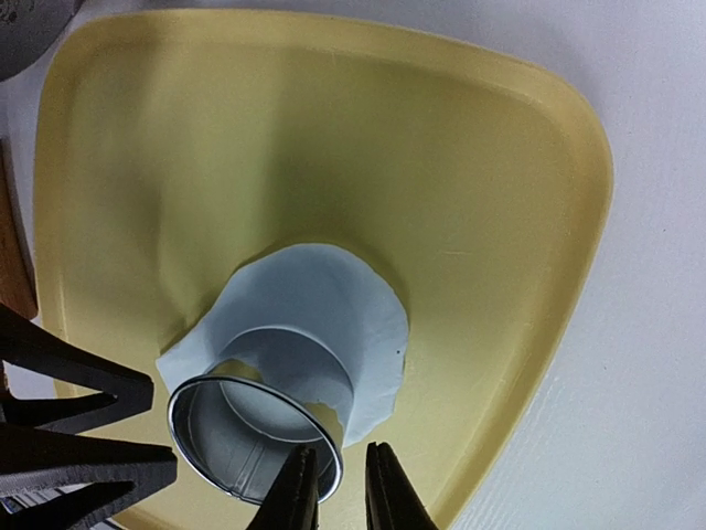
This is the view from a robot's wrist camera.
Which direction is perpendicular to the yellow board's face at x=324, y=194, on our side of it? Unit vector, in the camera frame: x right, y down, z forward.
(-0.15, 0.27, -0.95)

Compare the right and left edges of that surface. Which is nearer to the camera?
Right.

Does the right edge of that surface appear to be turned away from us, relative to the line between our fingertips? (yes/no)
No.

